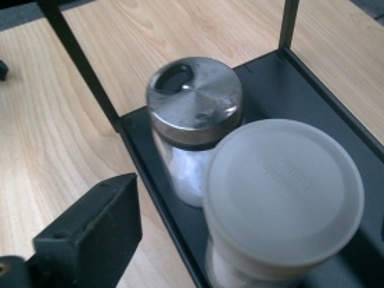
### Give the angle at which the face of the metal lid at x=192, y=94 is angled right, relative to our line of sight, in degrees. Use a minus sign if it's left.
-7

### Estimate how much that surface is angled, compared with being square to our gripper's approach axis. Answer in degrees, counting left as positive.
0

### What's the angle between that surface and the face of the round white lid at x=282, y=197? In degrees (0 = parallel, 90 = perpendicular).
2 deg

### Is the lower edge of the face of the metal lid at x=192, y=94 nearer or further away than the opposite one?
nearer

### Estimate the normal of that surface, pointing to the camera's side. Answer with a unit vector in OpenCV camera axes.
x=-0.10, y=-0.52, z=-0.85

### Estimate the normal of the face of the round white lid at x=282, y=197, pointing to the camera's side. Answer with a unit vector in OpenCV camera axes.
x=-0.09, y=-0.54, z=-0.84

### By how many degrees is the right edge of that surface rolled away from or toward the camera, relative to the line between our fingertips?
1 deg away

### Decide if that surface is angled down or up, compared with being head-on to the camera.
up

